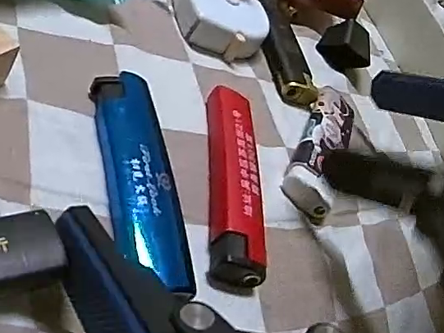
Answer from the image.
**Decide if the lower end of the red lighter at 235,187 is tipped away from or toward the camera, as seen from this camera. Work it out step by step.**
Ends: lower 238,290; upper 223,85
Axis, upper to lower (right, down, forward): x=0.08, y=0.76, z=-0.64
Result: toward the camera

